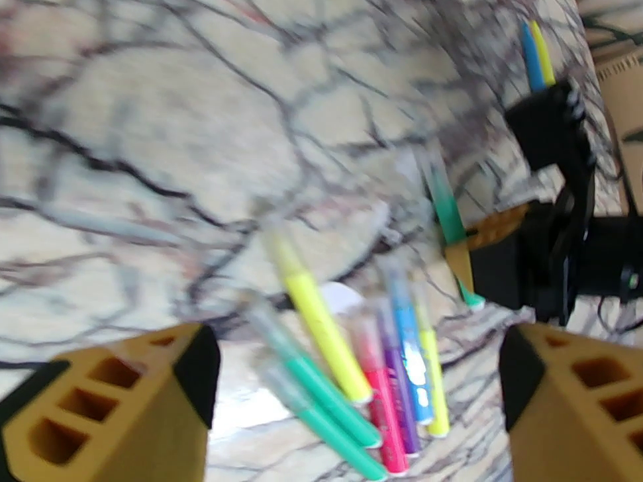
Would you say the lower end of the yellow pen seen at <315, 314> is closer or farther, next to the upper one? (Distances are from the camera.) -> Farther
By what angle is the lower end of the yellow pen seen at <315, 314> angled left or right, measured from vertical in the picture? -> 28 degrees right
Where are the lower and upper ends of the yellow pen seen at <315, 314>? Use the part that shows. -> <365, 403> and <269, 220>
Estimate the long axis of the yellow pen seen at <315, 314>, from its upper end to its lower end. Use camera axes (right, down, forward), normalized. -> (0.40, 0.89, 0.23)
